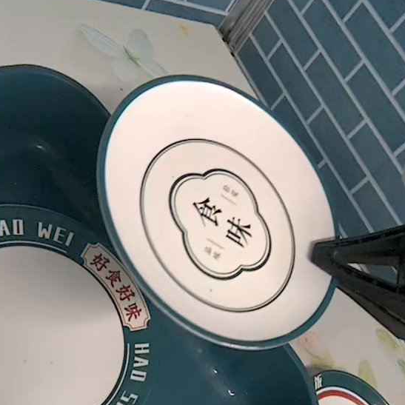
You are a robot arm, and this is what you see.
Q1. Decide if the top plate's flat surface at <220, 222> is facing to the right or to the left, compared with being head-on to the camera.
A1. right

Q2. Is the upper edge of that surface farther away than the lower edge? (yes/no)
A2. yes

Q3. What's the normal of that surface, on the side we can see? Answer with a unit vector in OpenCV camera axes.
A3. [0.55, -0.40, -0.73]

